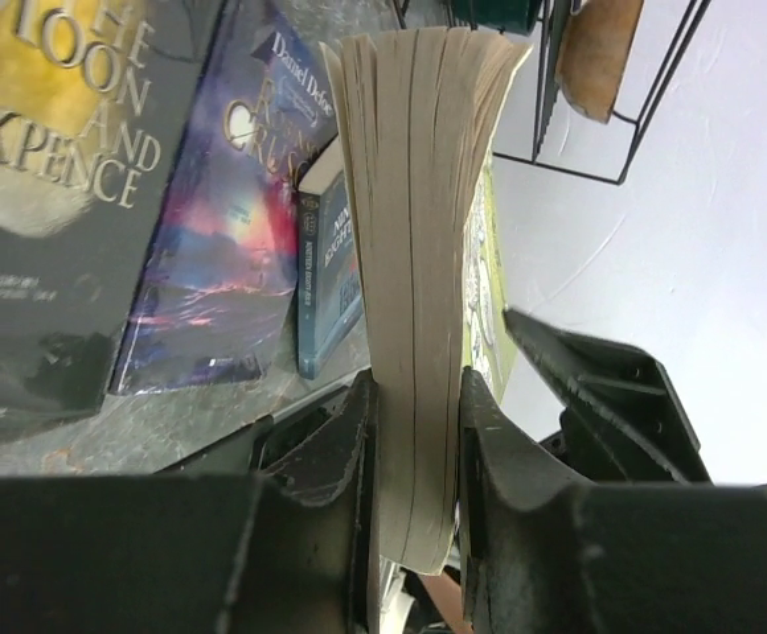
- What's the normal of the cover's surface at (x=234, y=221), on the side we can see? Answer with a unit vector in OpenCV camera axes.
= (0.92, 0.28, -0.28)
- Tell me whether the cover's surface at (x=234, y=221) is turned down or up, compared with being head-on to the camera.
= down
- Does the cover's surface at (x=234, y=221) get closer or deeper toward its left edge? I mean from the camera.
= closer
